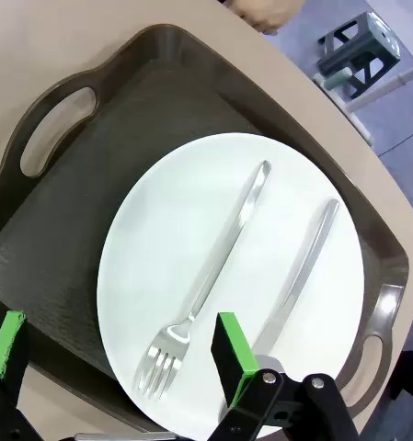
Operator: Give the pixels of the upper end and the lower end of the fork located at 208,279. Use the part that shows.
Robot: 265,160 and 141,394
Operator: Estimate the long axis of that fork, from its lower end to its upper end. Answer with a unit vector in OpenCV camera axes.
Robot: (0.44, -0.84, 0.30)
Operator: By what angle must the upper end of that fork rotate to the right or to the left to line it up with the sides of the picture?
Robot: turn it to the left by 28°
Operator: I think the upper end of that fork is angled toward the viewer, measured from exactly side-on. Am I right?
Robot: no
